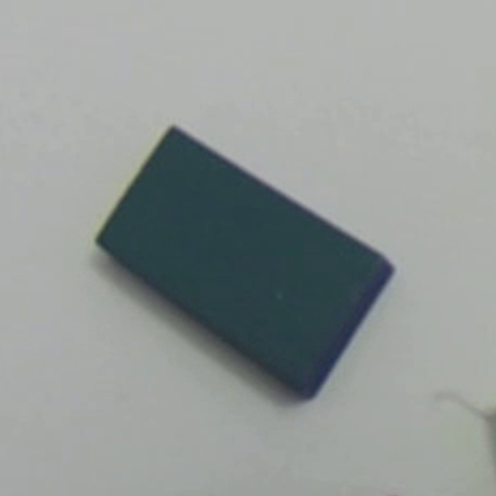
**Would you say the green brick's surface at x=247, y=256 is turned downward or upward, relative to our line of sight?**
up

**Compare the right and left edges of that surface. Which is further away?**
left

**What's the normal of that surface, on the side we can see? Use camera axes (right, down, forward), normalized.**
x=-0.38, y=-0.29, z=-0.88

